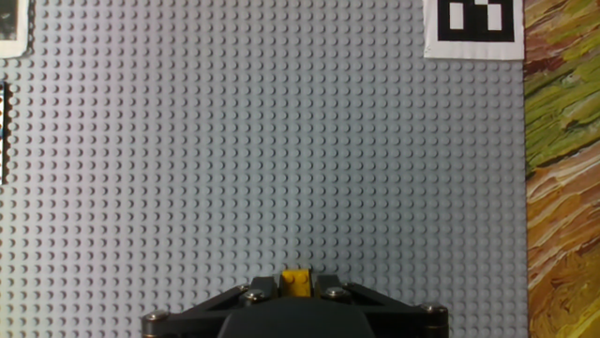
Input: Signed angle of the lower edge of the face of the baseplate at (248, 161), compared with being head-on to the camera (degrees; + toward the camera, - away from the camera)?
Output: 3
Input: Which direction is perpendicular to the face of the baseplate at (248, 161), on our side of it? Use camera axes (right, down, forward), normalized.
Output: (0.02, -0.04, -1.00)
